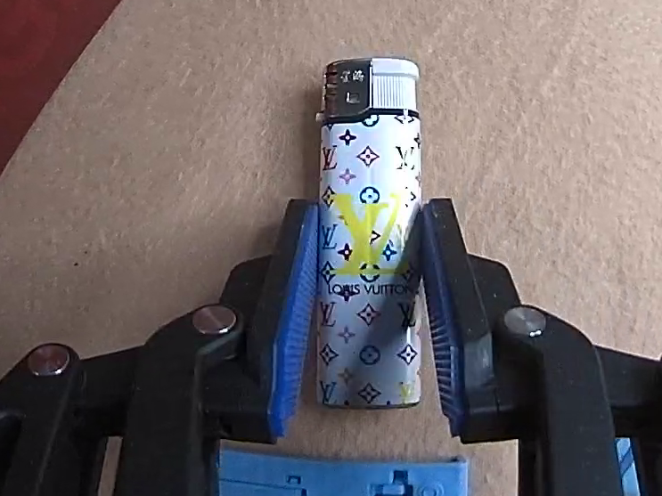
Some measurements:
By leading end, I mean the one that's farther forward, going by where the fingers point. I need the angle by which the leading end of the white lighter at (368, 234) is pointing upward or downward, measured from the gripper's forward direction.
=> Up by 57°
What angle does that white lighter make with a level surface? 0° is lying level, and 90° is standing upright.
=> 5°
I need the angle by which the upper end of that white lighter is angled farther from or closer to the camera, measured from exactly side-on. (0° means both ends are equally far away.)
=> Farther by 2°
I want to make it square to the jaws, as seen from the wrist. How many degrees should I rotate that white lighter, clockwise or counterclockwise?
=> Turn it CCW by 2°
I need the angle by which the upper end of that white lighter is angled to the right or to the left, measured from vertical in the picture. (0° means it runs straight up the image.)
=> Right by 2°
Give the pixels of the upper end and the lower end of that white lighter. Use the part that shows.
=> (374, 58) and (363, 408)
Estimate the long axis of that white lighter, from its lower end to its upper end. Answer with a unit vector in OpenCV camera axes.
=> [0.04, -1.00, 0.00]
